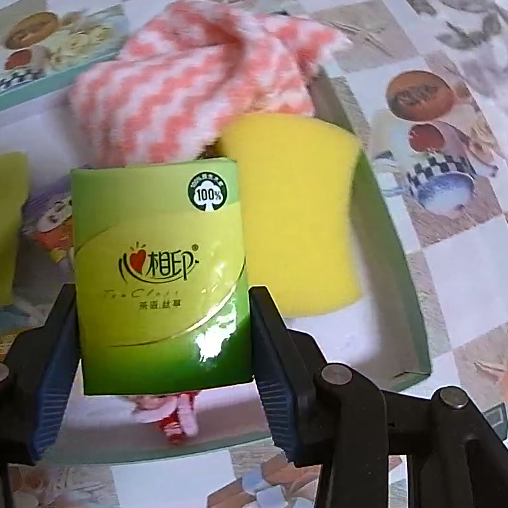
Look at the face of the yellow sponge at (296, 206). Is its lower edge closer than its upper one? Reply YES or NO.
YES
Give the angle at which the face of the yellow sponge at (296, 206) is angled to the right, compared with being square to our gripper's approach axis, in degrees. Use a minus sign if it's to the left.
-6
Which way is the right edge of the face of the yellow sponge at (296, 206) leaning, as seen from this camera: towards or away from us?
Away from us.
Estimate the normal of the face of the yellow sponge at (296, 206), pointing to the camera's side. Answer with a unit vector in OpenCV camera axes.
x=0.14, y=-0.11, z=-0.98
